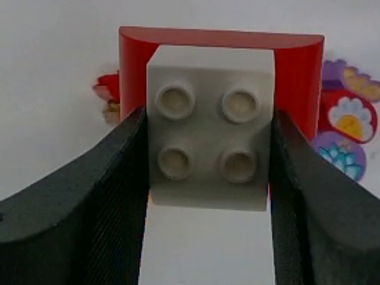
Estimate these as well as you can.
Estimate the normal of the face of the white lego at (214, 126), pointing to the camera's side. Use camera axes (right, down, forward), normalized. [-0.06, 0.45, -0.89]
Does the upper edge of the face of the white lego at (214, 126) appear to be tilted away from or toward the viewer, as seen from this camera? toward
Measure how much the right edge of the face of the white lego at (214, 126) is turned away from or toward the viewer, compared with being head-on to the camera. toward by 1 degree
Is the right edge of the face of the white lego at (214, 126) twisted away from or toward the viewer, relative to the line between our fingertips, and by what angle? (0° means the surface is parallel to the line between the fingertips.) away by 1 degree
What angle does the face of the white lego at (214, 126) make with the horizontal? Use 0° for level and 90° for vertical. 37 degrees
